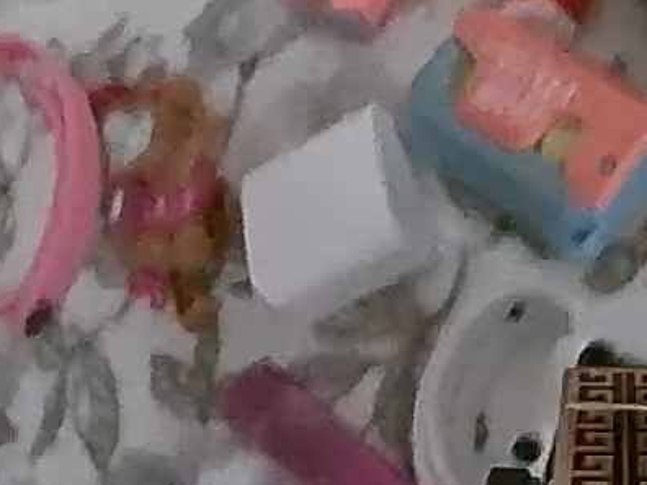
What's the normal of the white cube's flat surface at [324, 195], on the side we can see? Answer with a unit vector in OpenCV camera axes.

[-0.57, -0.36, -0.74]

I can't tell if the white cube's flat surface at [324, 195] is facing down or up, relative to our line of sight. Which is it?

Up

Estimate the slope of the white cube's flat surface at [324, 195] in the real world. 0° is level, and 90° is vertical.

2 degrees

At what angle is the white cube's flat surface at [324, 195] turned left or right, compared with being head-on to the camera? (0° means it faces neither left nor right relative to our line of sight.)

Left by 38 degrees

